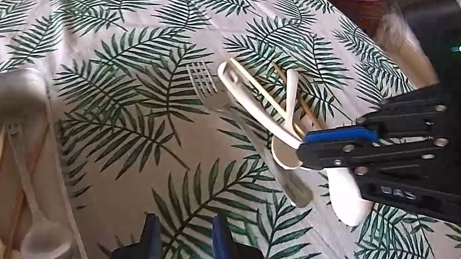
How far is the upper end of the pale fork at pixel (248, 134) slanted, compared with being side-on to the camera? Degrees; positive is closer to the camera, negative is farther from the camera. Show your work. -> Ends: upper (185, 65); lower (307, 205)
Axis, lower to upper (right, down, forward): [-0.61, -0.70, 0.38]
Result: -21
